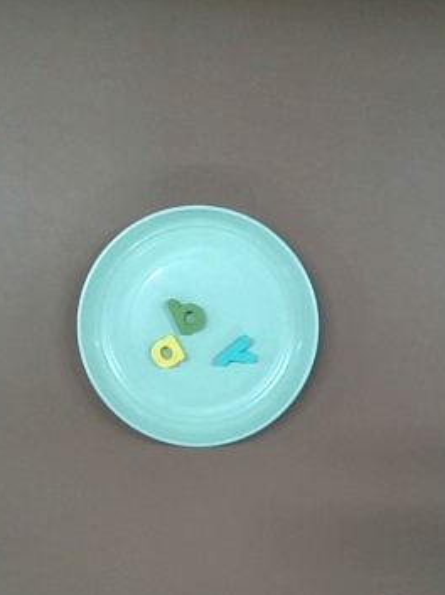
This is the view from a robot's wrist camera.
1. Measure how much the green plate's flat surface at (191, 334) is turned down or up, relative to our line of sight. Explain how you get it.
Normal (right, down, forward): (0.01, 0.02, -1.00)
Result: 4 degrees down
